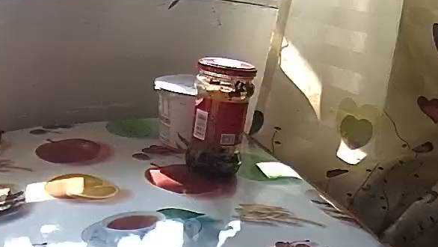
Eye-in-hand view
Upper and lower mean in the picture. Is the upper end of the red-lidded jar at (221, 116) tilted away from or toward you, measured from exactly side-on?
toward
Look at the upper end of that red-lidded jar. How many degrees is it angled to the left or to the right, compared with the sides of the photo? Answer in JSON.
{"direction": "right", "degrees": 10}
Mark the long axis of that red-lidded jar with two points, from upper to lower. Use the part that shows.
(231, 58) and (211, 174)
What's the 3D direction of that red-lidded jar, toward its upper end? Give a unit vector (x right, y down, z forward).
[0.16, -0.94, -0.29]
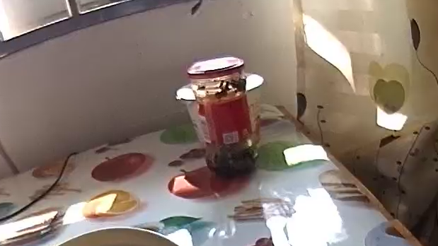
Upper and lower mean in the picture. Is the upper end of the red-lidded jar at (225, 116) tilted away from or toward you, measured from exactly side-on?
toward
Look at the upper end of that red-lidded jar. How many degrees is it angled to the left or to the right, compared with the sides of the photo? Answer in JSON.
{"direction": "left", "degrees": 11}
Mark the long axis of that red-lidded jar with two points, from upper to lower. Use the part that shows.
(214, 58) and (236, 175)
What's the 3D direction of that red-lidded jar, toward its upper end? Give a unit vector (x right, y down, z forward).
[-0.18, -0.93, -0.33]
